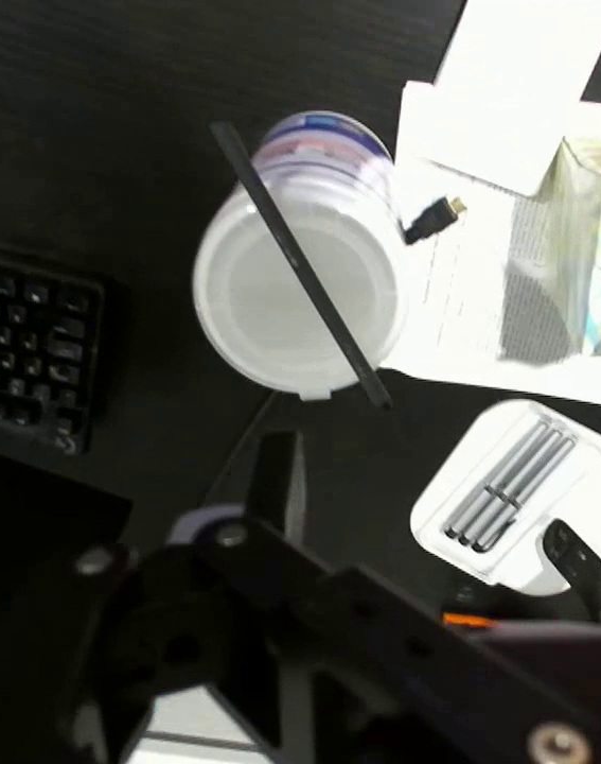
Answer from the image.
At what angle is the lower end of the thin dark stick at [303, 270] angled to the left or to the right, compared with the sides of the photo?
Right by 31 deg.
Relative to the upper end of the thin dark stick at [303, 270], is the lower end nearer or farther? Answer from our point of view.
Farther.
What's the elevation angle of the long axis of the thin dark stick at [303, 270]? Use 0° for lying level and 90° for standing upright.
1 deg.
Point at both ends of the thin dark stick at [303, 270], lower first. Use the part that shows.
[385, 409] and [215, 121]
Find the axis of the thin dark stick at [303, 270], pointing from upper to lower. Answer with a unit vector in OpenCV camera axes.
(0.50, 0.78, 0.39)
